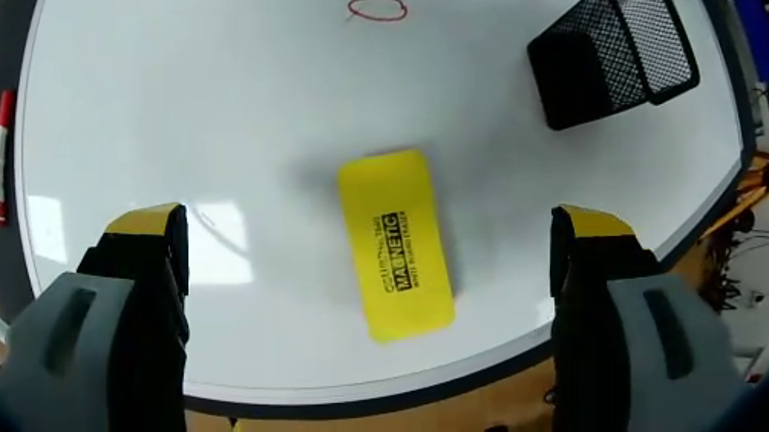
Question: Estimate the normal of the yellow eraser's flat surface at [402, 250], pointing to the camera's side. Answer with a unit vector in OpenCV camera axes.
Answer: x=0.08, y=0.10, z=-0.99

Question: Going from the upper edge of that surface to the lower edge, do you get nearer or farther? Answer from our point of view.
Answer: farther

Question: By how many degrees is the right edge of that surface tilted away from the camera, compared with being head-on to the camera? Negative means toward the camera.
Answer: 8

